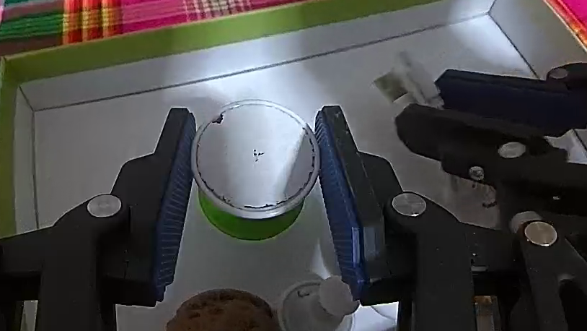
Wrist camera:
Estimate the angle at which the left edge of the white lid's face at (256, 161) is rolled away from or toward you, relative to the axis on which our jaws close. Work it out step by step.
Normal (right, down, forward): (0.14, -0.30, -0.94)
Line between the fingertips: (0.99, -0.01, 0.10)
Result: 3 degrees toward me

